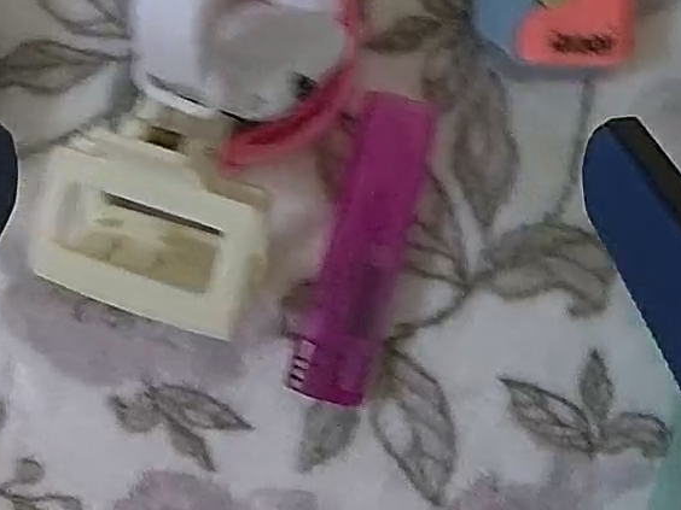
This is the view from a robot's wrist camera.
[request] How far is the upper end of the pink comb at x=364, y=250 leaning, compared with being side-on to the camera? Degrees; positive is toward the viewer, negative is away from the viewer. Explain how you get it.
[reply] Ends: upper x=404, y=97; lower x=320, y=400
Axis, lower to upper (right, down, forward): [0.26, -0.97, -0.03]
Result: 1
